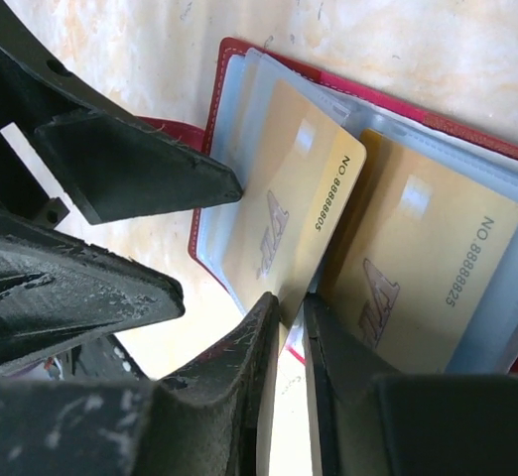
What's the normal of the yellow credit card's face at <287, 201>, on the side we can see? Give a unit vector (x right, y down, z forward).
(-0.88, 0.01, -0.48)
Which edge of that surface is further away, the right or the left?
Left.
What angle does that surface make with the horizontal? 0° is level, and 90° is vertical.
12 deg.
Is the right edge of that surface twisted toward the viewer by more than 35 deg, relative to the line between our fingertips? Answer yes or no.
Yes.
